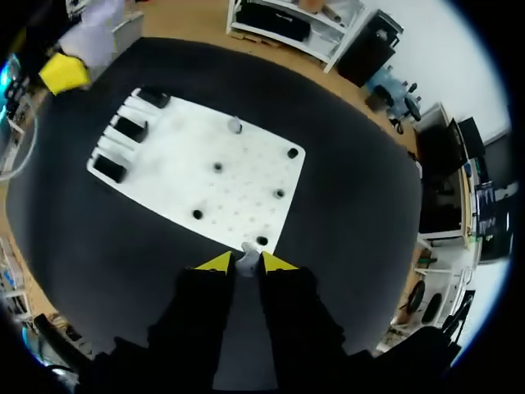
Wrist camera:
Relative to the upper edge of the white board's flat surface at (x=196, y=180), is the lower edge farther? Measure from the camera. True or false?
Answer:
false
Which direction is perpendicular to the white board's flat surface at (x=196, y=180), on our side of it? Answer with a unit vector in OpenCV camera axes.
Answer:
x=0.24, y=-0.15, z=-0.96
